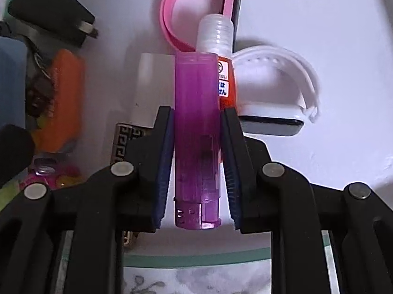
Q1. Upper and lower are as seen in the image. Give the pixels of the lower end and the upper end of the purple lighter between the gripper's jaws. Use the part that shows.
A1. (198, 229) and (195, 52)

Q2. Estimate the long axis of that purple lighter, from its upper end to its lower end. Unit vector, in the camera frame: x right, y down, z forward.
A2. [0.02, 0.99, 0.11]

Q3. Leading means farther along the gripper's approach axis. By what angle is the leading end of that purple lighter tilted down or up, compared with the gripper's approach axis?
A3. 60 degrees up

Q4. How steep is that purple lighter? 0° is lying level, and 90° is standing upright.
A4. 3 degrees

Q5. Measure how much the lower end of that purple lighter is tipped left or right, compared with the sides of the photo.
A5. 1 degree right

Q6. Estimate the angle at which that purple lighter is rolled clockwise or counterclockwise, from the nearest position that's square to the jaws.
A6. 1 degree counterclockwise

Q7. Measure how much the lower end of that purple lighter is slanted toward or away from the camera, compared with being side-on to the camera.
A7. 6 degrees away

